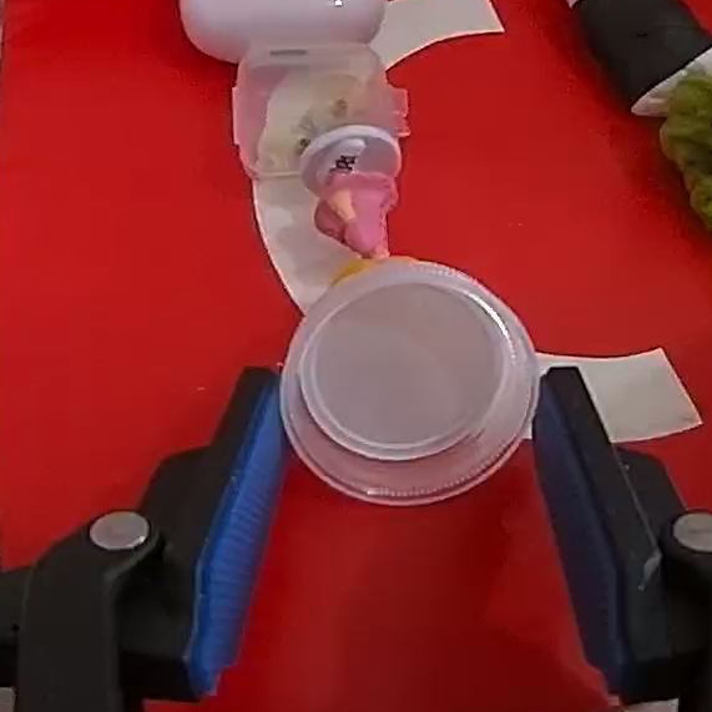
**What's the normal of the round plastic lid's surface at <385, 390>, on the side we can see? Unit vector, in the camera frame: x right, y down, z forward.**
x=-0.02, y=0.04, z=-1.00

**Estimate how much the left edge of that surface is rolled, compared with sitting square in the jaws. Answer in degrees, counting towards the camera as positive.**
2

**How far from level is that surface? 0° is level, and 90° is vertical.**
28°.

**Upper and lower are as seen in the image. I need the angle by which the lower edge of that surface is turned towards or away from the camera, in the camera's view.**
Away by 5°.

